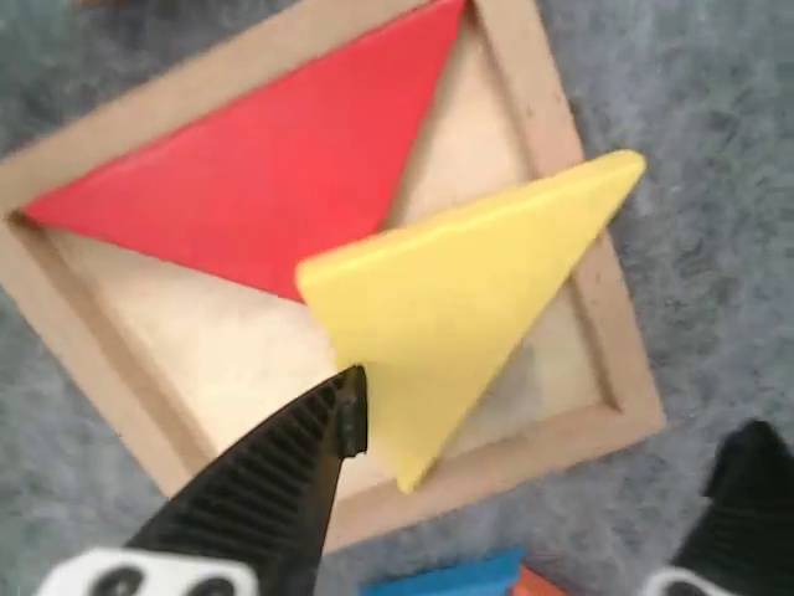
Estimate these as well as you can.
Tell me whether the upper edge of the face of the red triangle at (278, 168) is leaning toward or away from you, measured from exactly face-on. toward me
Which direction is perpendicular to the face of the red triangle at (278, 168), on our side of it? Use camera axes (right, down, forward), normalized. [0.06, 0.43, -0.90]
